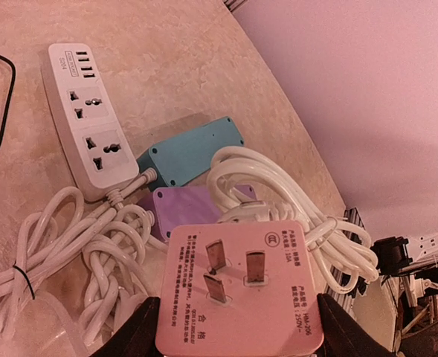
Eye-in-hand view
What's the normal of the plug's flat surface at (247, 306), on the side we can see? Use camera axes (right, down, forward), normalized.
[-0.09, -0.74, -0.67]
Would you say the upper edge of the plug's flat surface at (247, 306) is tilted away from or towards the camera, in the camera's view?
away
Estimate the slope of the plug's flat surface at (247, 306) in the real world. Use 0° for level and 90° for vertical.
51 degrees
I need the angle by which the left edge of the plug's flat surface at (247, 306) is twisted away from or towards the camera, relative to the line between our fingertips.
1 degree away
